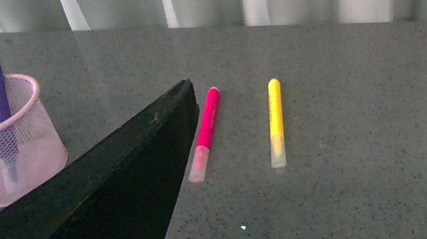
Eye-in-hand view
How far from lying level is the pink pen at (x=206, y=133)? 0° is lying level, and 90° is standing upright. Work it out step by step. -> Ends: upper (x=216, y=88); lower (x=195, y=182)
Axis, lower to upper (right, down, forward): [0.13, -0.73, 0.68]
Up: [-0.17, -0.72, -0.68]
Result: 2 degrees
